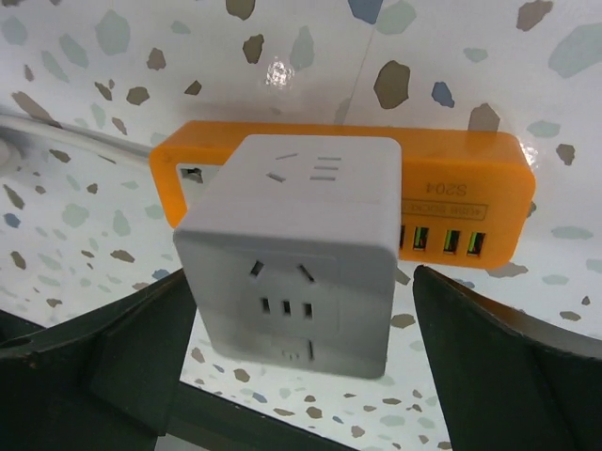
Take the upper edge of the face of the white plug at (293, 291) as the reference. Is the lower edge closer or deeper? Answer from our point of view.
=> Deeper.
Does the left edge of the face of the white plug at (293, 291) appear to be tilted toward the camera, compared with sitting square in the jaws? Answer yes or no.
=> No.
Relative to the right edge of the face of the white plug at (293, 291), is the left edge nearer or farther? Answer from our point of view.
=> Farther.
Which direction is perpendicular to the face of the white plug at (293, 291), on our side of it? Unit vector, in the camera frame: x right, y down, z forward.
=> [-0.21, 0.58, -0.79]
